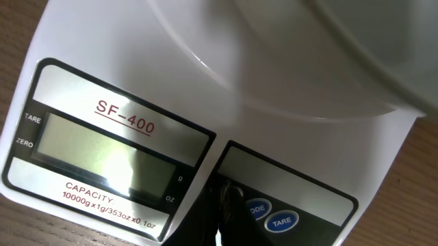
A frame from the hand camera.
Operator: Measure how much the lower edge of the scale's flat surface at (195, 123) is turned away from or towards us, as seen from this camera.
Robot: 12 degrees away from us.
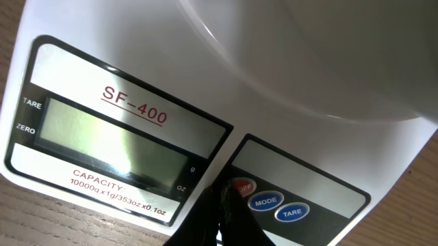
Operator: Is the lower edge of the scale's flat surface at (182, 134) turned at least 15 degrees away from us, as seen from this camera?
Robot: Yes.
